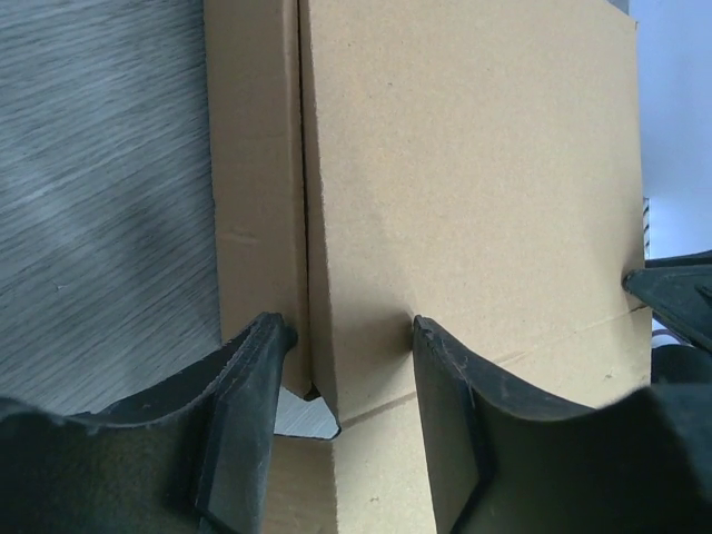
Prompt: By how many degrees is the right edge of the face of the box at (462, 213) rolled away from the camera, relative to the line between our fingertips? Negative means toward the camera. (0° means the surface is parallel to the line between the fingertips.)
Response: 38

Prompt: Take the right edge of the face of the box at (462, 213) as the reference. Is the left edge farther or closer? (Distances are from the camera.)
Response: Closer

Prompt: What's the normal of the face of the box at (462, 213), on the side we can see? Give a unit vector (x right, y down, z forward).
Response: [0.62, 0.00, -0.78]

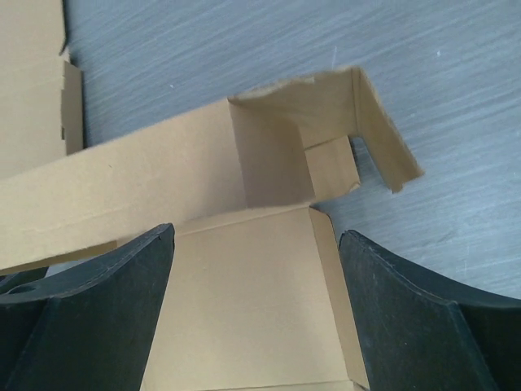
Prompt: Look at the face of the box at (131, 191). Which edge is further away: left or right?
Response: Left

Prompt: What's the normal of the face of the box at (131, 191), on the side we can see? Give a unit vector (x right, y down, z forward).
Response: [-0.32, -0.13, -0.94]

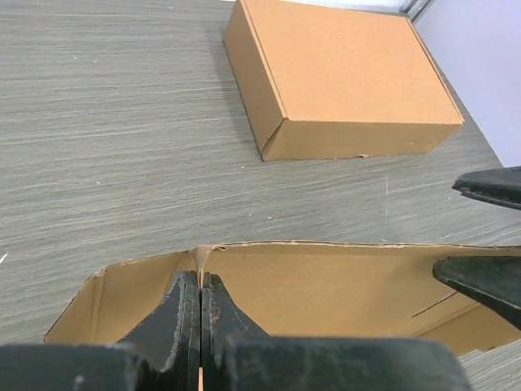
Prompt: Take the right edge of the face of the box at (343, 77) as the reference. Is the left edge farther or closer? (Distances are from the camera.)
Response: Closer

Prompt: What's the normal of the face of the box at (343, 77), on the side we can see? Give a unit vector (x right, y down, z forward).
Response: [0.39, -0.48, -0.78]

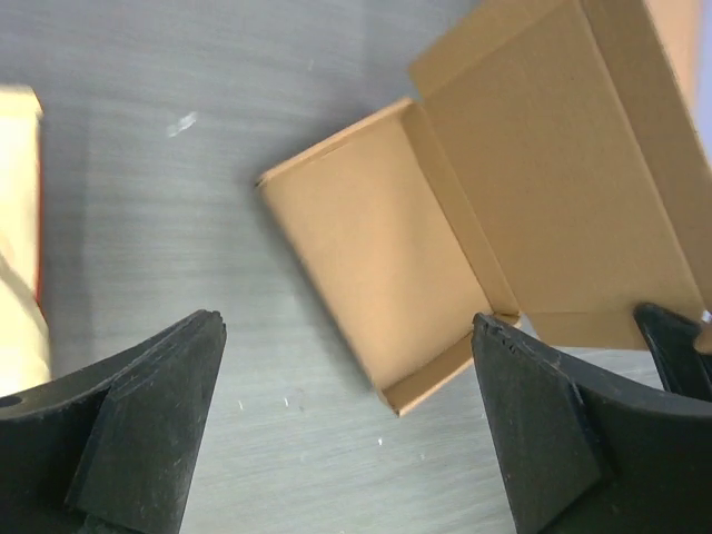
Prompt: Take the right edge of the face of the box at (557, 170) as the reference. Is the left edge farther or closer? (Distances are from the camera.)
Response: Farther

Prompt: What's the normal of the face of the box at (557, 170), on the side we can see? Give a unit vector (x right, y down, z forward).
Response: [-0.74, 0.51, -0.43]

